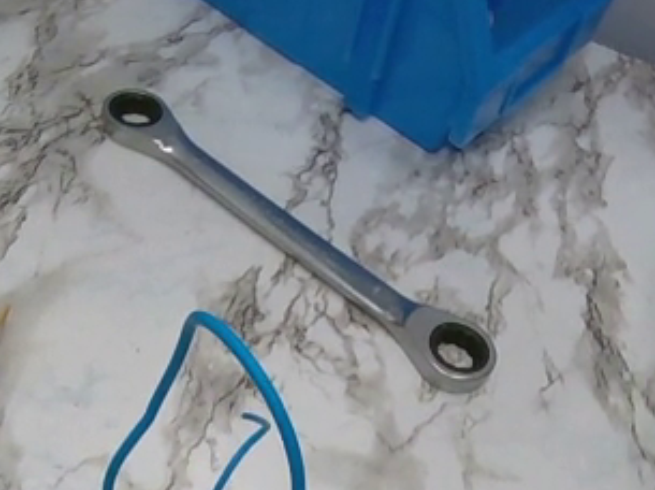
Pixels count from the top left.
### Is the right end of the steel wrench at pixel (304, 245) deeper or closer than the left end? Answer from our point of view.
Closer.

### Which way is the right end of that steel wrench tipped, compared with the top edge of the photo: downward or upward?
Down.

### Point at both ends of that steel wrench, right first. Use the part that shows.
(485, 380) and (106, 99)

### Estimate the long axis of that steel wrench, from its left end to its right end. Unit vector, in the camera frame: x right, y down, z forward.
x=0.77, y=0.55, z=-0.33

